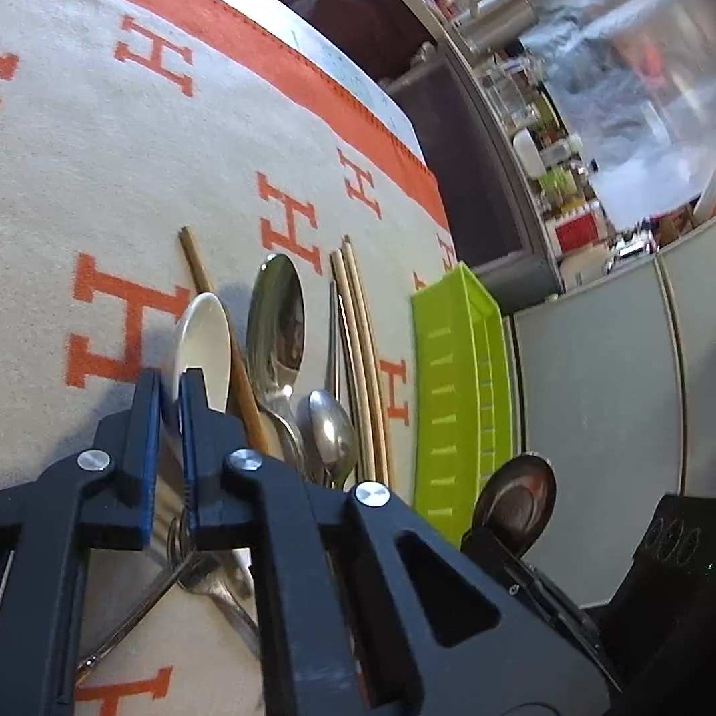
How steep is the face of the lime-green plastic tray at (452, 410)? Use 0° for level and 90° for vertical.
83 degrees
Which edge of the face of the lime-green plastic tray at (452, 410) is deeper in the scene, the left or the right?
Left
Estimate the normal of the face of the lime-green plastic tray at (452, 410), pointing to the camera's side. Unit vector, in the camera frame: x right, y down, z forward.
(-0.65, -0.20, -0.73)
